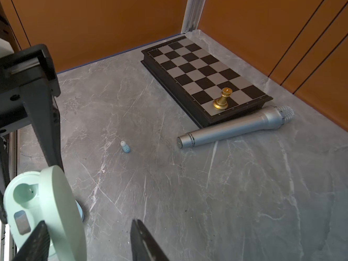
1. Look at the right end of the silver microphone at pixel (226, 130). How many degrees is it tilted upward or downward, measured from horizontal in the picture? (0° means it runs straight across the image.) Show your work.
Ends: right (293, 111); left (177, 144)
Result: 16° up
